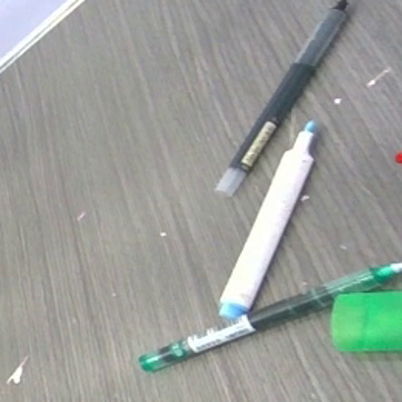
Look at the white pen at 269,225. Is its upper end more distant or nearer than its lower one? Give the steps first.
Ends: upper 313,122; lower 228,319
Axis, lower to upper (right, down, forward): x=0.29, y=-0.88, z=0.37
Result: More distant.
